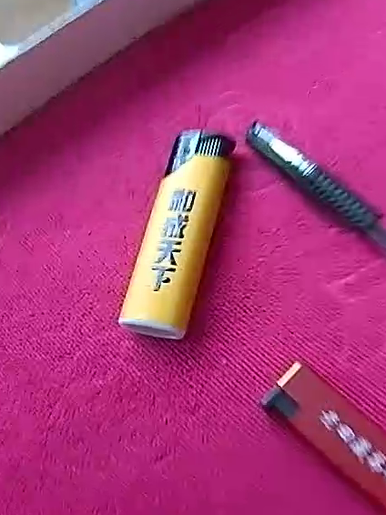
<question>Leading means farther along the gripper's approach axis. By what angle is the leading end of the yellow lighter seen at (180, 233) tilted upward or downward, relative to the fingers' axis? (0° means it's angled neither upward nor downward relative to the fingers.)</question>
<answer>Upward by 48°</answer>
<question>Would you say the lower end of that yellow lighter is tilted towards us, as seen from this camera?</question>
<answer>Yes</answer>
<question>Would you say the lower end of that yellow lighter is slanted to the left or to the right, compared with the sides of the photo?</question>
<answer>To the left</answer>
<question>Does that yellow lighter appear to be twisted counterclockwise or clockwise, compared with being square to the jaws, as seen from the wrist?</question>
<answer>Clockwise</answer>
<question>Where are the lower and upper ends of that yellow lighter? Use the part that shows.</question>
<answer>(152, 336) and (209, 130)</answer>
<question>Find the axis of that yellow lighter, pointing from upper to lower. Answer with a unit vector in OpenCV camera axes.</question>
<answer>(-0.23, 0.89, -0.39)</answer>
